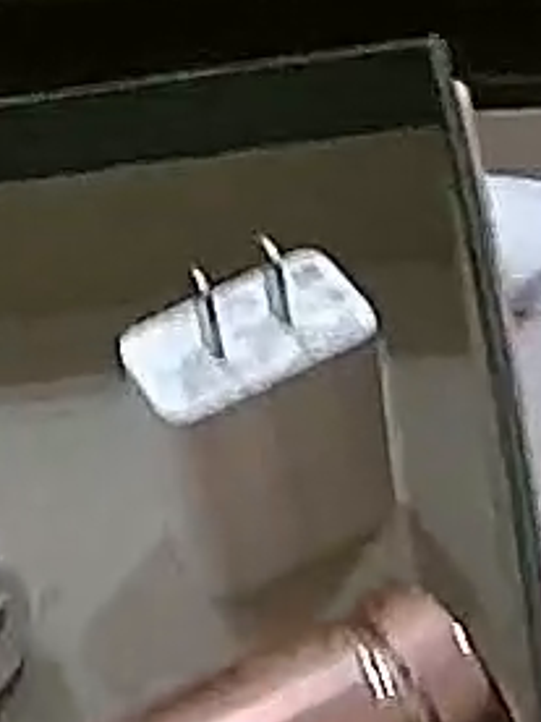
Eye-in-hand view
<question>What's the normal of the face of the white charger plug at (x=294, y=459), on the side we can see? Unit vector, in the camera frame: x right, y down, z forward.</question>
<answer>(0.41, 0.55, -0.72)</answer>
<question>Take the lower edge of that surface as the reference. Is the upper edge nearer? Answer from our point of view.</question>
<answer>Yes</answer>
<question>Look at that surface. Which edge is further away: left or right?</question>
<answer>Right</answer>
